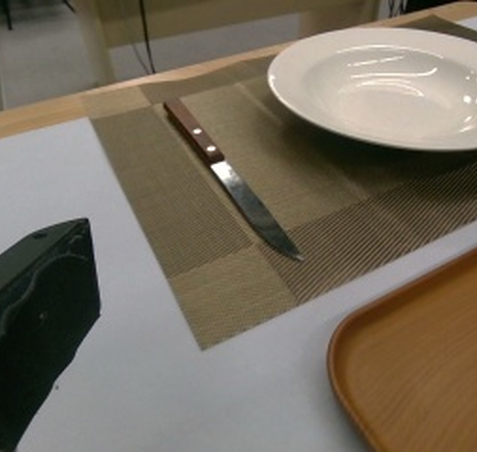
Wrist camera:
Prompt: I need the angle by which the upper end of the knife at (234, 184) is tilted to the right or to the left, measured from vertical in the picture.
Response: to the left by 38°

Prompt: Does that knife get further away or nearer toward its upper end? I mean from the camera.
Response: further away

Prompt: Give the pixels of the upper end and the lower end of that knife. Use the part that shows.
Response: (167, 100) and (297, 263)

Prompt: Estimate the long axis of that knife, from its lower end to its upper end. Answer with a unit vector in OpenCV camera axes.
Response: (-0.47, -0.64, 0.60)

